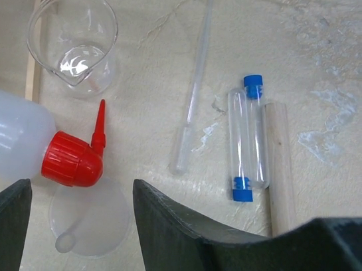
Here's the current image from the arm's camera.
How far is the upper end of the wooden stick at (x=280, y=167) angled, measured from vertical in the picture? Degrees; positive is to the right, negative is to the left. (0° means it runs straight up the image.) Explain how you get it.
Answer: Ends: upper (x=276, y=102); lower (x=285, y=237)
Result: -4
